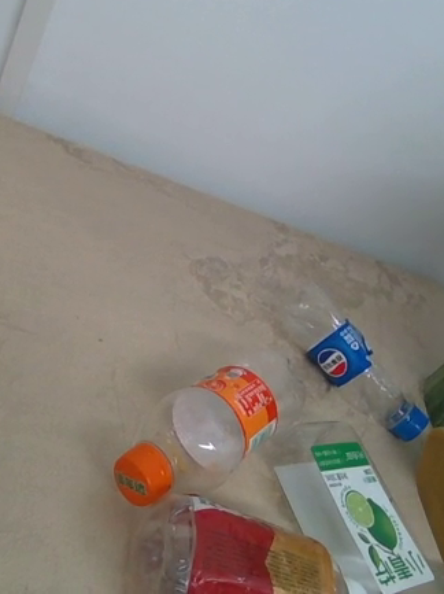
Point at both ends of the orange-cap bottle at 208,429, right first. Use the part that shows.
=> 290,364 and 124,496
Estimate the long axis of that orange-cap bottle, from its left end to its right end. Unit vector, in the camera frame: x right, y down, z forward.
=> x=0.63, y=-0.37, z=0.68
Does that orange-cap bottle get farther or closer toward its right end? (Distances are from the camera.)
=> farther
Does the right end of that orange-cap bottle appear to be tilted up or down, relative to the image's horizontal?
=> up
